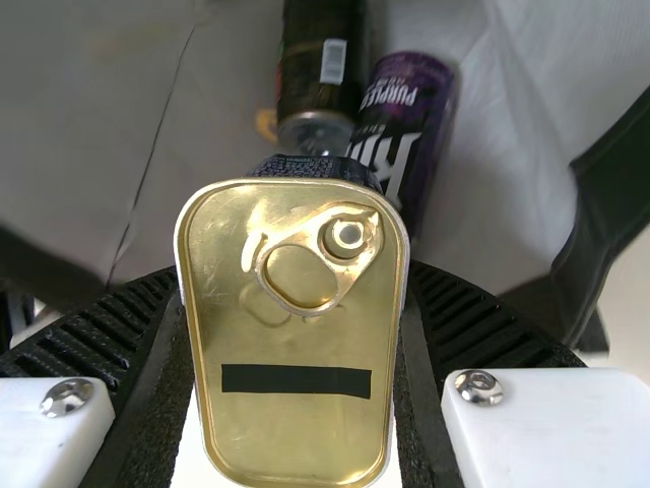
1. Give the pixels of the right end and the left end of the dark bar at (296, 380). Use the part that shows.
(371, 382) and (220, 377)
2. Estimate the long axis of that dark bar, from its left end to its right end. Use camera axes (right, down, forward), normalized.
[1.00, 0.02, -0.05]
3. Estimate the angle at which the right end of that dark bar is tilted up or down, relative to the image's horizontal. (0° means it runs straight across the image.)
2 degrees down
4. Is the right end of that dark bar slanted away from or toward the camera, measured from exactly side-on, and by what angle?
6 degrees toward the camera
